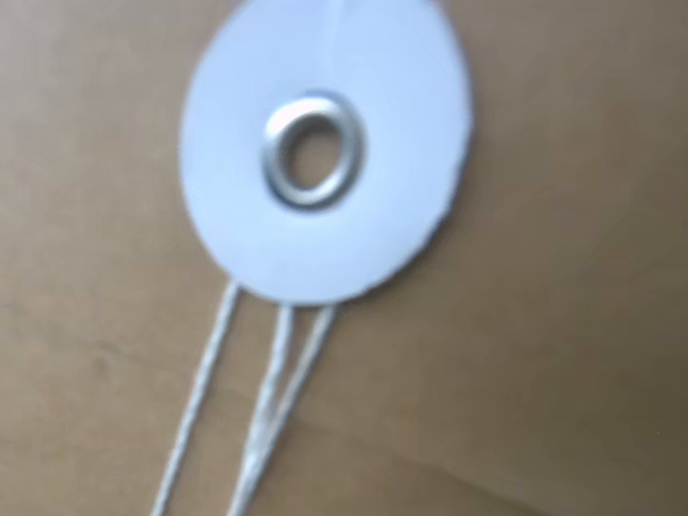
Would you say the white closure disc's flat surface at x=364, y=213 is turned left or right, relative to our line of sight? Left.
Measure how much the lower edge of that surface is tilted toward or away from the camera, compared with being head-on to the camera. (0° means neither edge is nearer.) 4° away.
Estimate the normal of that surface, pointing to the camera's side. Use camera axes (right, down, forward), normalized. x=-0.19, y=0.12, z=-0.97
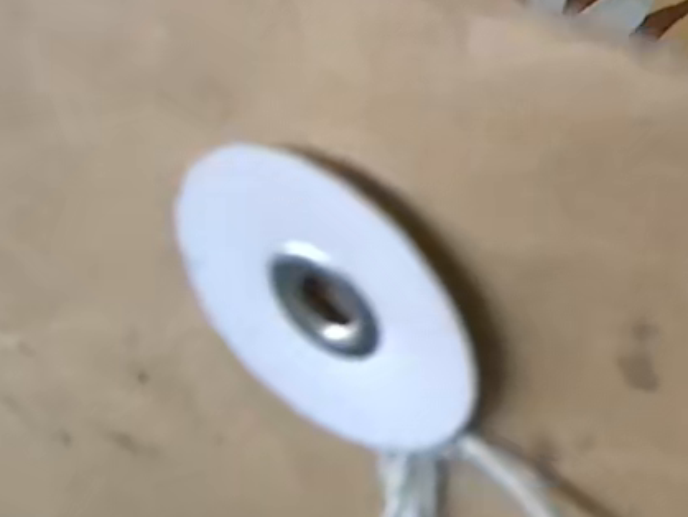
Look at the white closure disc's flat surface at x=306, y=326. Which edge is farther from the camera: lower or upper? Lower.
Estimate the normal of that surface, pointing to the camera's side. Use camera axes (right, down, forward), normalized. x=-0.56, y=0.59, z=-0.58
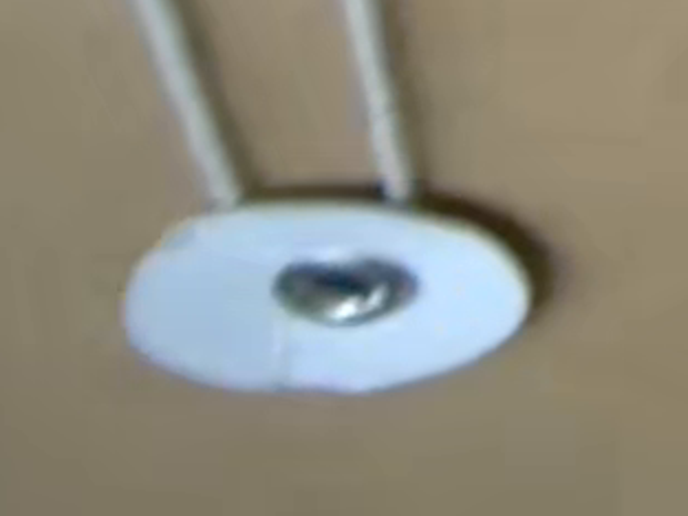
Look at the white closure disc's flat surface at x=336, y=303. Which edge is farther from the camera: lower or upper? Lower.
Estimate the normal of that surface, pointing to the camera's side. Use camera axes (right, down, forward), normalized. x=-0.37, y=0.86, z=-0.36
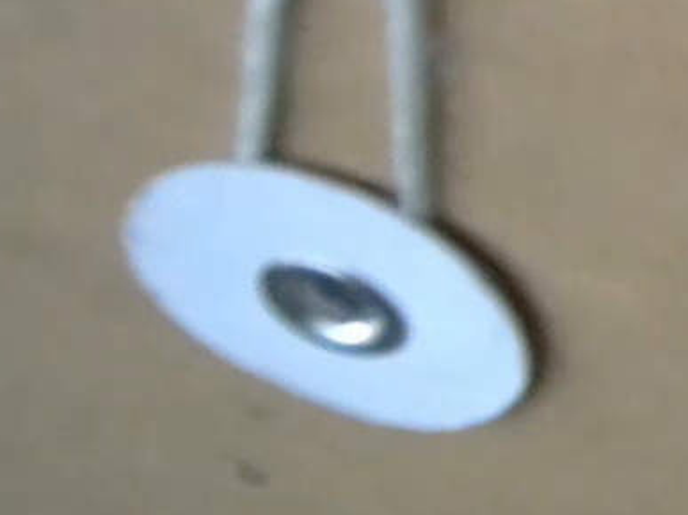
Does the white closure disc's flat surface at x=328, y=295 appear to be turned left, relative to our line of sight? Yes.
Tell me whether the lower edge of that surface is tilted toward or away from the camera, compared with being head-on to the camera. Away.
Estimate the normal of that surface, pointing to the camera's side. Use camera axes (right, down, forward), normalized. x=-0.55, y=0.71, z=-0.44
